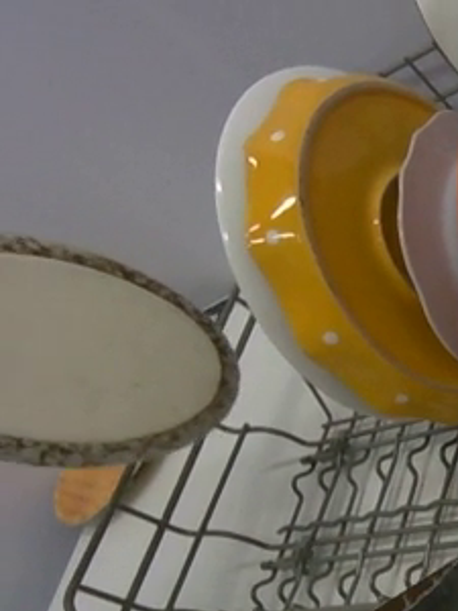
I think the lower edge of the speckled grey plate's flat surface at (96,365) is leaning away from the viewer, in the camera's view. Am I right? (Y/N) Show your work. Normal (right, down, forward): [0.40, -0.41, -0.82]
Result: N
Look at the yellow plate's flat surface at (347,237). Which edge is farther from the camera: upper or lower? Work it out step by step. Normal (right, down, forward): [0.49, -0.30, -0.82]
Result: Upper
